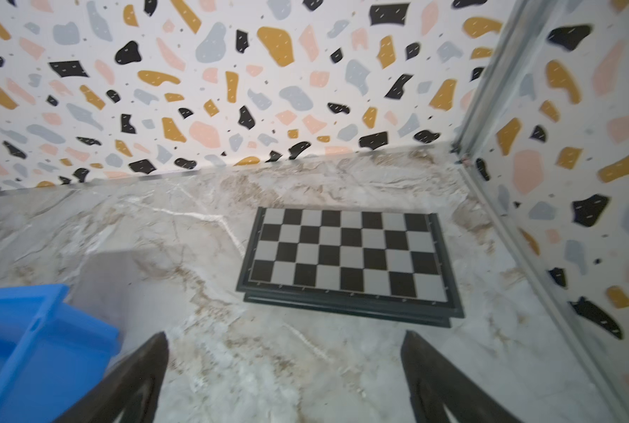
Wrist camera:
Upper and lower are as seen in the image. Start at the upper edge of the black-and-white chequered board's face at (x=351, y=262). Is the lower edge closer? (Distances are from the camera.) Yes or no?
Yes

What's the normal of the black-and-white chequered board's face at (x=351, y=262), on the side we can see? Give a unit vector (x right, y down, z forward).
[-0.05, -0.62, -0.78]

